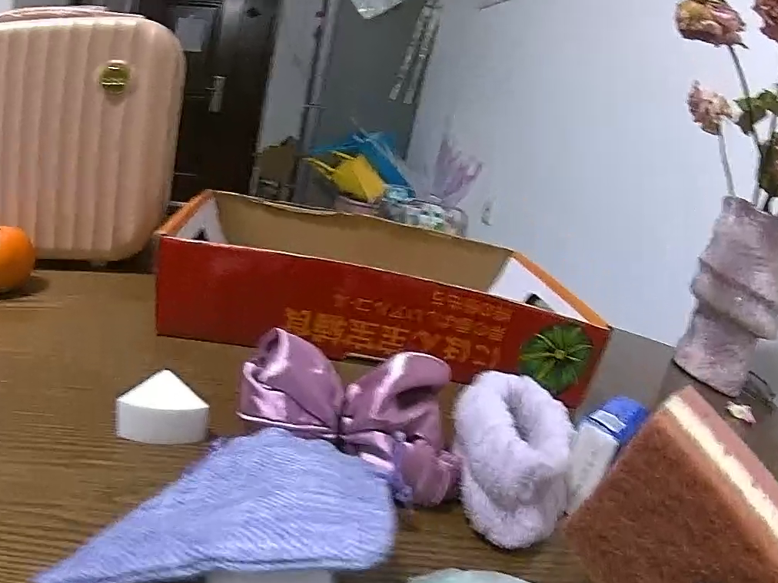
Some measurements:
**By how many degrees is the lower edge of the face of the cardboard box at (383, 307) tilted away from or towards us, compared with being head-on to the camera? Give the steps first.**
Normal (right, down, forward): x=0.13, y=0.34, z=-0.93
Result: 22° away

